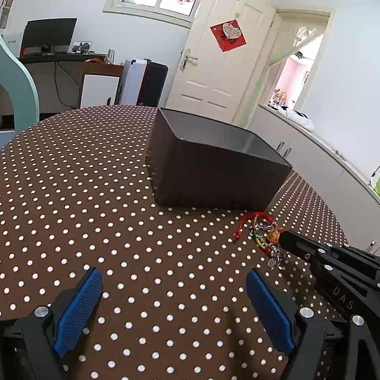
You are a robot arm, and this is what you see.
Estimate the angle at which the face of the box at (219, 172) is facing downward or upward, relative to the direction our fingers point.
32 degrees downward
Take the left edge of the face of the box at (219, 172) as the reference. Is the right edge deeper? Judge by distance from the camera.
yes
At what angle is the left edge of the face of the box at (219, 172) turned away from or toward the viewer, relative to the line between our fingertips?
13 degrees toward the viewer
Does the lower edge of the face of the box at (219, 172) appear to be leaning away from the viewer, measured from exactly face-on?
yes
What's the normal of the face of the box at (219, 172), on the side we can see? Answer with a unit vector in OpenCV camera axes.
x=0.28, y=0.63, z=-0.73
